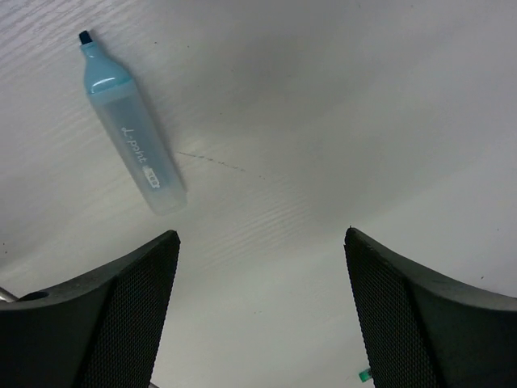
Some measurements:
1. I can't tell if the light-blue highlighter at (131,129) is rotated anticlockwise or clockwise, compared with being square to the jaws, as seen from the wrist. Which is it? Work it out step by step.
Ends: upper (84,31); lower (170,212)
Axis, lower to upper (right, down, forward): x=-0.22, y=-0.80, z=-0.55
Fingers: x=0.01, y=-0.77, z=0.64
Result: anticlockwise
